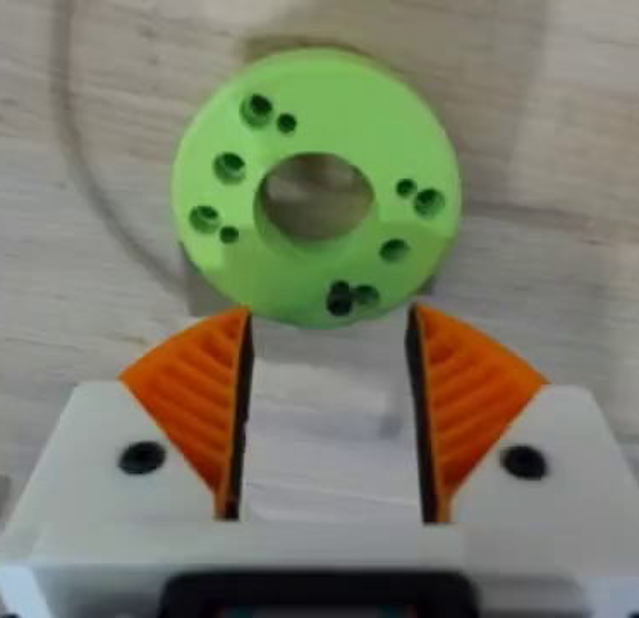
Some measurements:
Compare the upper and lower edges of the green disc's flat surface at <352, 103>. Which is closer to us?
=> The upper edge.
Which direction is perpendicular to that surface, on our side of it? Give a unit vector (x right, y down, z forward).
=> [-0.03, 0.54, -0.84]
